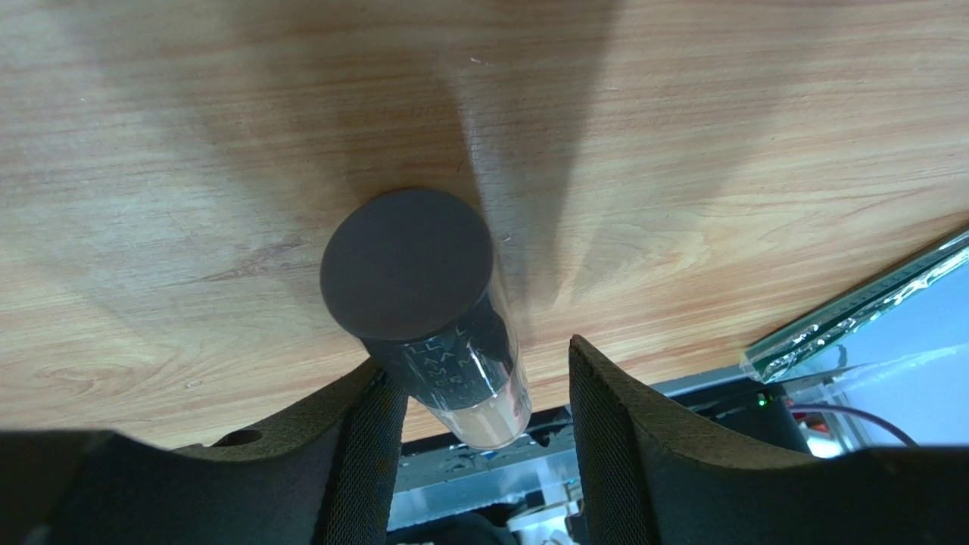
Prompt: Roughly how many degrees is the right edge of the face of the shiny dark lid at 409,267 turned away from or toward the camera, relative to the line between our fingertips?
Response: toward by 4 deg

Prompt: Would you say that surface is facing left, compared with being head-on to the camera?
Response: yes

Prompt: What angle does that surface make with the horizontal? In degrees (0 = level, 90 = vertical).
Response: 88 deg

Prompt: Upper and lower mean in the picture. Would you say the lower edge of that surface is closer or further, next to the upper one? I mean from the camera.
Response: closer

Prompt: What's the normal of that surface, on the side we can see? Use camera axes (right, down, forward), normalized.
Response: [-0.08, -0.43, -0.90]

